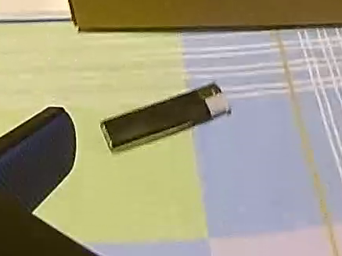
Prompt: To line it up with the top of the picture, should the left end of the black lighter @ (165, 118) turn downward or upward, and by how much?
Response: Turn it upward by 20°

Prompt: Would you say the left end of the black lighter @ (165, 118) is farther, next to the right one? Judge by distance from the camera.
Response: No

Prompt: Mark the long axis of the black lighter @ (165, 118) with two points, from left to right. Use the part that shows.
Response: (105, 139) and (226, 96)

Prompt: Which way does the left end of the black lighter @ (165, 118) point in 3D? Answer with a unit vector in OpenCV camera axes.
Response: [-0.92, 0.35, -0.17]

